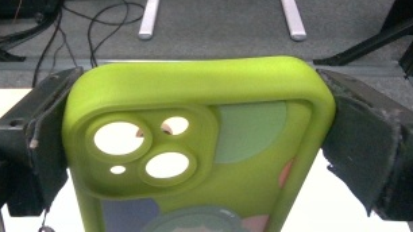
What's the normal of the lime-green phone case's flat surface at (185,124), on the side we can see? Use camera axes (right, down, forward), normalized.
x=0.22, y=0.63, z=-0.75
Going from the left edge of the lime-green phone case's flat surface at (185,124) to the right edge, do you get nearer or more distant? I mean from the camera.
more distant
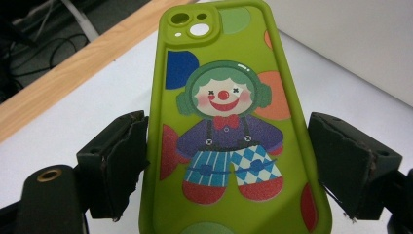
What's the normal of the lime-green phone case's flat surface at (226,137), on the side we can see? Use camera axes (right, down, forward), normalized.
x=-0.06, y=-0.42, z=-0.90
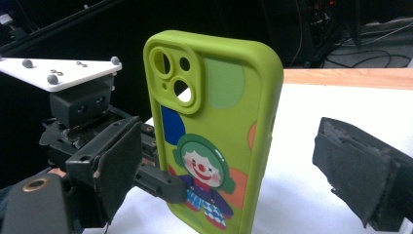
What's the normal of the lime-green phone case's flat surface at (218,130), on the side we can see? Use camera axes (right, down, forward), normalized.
x=-0.58, y=0.41, z=-0.70
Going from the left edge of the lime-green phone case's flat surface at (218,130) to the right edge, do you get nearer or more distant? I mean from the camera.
nearer
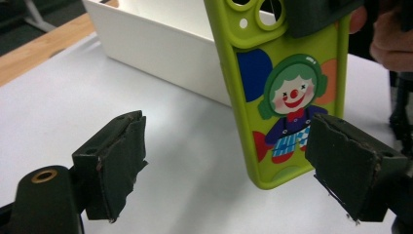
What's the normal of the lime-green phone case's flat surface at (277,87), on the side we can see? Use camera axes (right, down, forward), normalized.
x=0.30, y=0.46, z=-0.84
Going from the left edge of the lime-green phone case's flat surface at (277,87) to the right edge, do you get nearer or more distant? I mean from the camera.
more distant
